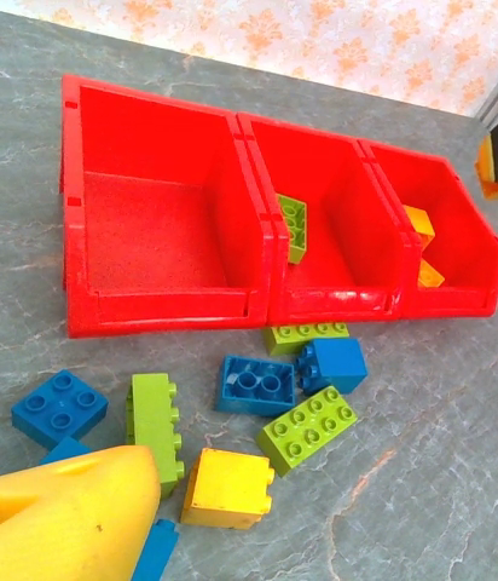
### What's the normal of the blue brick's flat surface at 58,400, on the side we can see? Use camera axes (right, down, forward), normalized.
[0.26, -0.60, -0.76]

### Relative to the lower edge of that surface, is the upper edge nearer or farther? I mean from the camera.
Farther.

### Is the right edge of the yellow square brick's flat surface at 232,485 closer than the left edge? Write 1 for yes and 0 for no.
0

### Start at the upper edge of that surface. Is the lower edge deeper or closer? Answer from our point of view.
Closer.

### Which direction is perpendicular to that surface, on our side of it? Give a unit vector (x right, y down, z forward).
[0.28, -0.58, -0.76]

